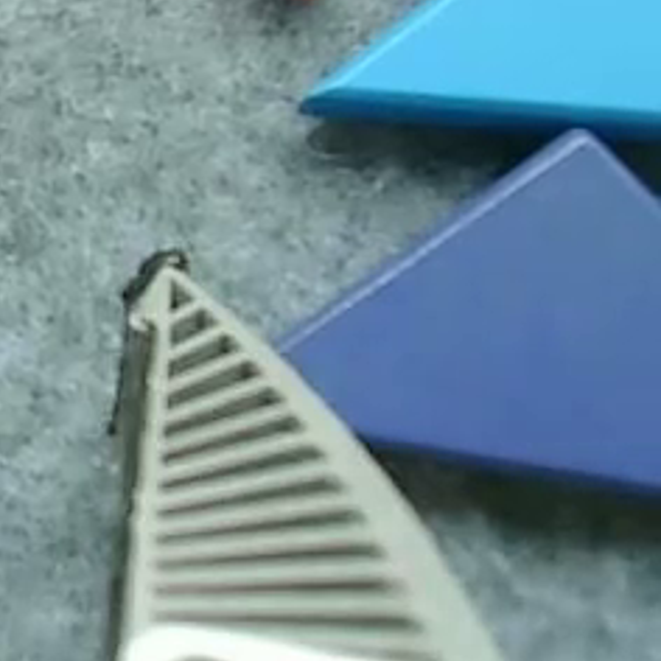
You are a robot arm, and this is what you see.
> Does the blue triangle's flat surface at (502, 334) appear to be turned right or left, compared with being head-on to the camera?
right
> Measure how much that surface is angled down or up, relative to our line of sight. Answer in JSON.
{"direction": "up", "degrees": 4}
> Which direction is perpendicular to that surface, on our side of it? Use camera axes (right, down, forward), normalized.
[0.14, -0.06, -0.99]
